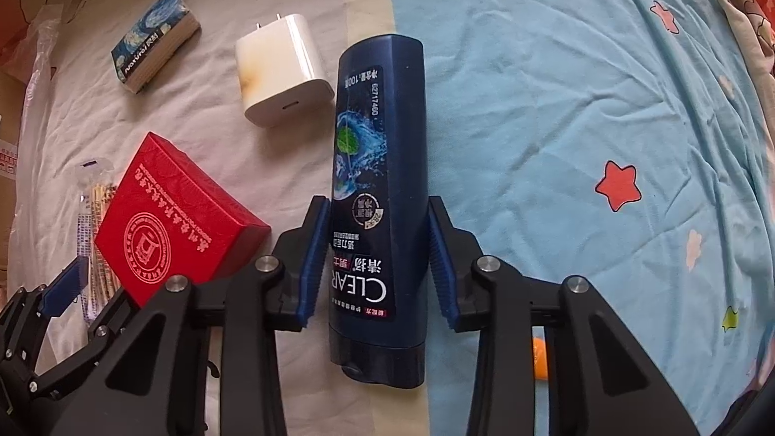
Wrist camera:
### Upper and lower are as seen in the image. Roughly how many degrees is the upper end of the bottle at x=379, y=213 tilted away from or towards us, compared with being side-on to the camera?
away from us by 2°

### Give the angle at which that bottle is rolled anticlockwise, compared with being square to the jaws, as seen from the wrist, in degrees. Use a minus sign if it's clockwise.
1

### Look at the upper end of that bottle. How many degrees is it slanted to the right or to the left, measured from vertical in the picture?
to the left by 1°

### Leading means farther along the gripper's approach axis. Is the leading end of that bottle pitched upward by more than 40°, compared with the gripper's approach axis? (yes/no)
yes

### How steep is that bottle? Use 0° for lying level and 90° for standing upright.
1°

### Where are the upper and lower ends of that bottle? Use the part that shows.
x=377, y=34 and x=381, y=389

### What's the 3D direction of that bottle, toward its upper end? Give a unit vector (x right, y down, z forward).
x=-0.01, y=-1.00, z=0.01

